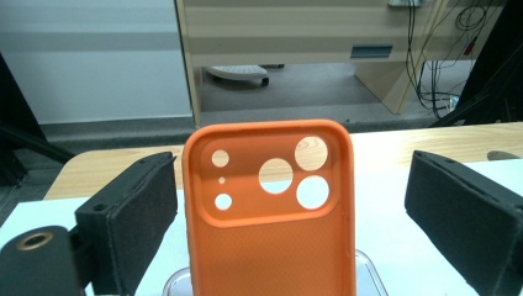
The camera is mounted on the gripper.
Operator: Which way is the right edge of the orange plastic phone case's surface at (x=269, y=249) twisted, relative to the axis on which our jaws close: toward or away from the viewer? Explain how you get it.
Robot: Normal (right, down, forward): x=0.14, y=0.06, z=-0.99
Line between the fingertips: x=1.00, y=0.01, z=0.00
Result: Away.
